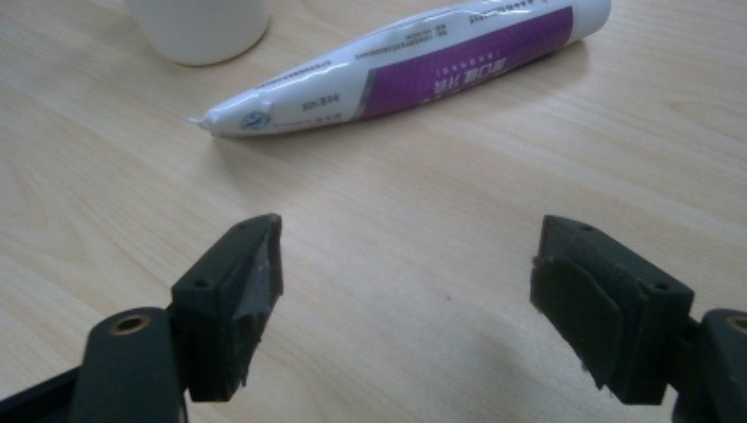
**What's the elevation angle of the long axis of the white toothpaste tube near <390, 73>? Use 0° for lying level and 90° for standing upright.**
2 deg

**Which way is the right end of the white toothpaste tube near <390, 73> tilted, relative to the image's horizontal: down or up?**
up

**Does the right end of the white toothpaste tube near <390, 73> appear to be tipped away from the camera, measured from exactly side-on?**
yes

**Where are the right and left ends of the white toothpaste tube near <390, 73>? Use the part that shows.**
<610, 9> and <198, 129>

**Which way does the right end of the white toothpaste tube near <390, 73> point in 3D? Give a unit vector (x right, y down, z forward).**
x=0.94, y=-0.32, z=0.14

